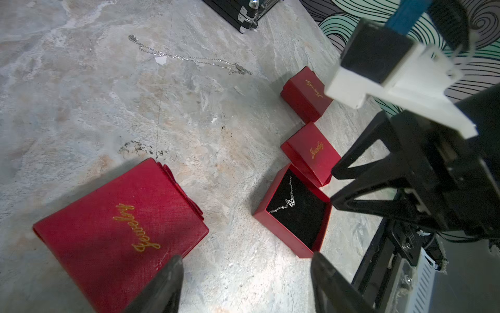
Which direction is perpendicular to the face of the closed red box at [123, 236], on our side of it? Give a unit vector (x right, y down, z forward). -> [0.43, -0.39, -0.81]
